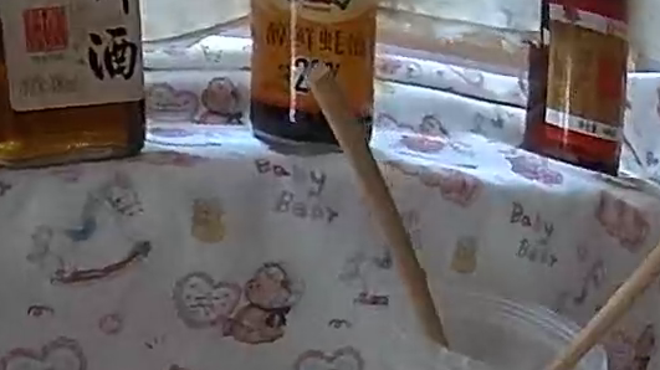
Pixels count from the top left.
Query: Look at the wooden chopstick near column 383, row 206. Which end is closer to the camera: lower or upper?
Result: Upper
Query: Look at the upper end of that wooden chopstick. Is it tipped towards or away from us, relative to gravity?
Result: Towards
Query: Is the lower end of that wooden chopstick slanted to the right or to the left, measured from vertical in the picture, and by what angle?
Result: 24 degrees right
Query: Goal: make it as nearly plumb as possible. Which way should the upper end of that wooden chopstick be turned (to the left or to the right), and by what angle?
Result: Turn it 26 degrees right
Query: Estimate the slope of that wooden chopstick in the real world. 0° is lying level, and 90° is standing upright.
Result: 52 degrees
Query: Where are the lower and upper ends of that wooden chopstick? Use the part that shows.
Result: column 438, row 348 and column 315, row 70
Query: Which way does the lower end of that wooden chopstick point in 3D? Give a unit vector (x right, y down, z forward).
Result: [0.37, 0.73, 0.57]
